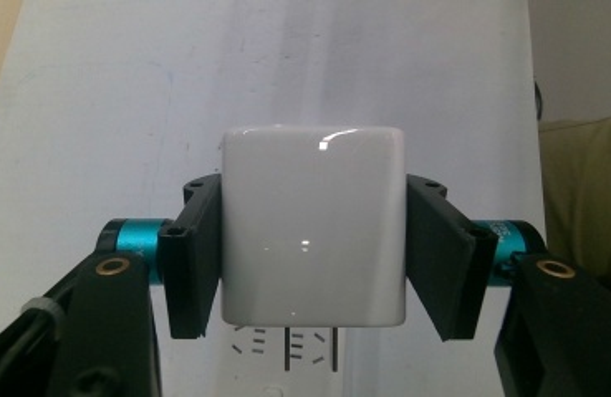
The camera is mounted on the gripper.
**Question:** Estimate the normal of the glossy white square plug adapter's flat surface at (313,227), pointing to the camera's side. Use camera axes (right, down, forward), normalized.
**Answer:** [0.03, -0.03, -1.00]

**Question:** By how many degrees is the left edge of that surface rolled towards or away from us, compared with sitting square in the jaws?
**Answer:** 3° away

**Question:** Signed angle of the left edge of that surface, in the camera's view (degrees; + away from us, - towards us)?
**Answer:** -3

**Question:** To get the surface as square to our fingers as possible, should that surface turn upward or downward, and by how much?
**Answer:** turn it 19° down

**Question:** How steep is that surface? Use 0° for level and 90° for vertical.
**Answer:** 15°

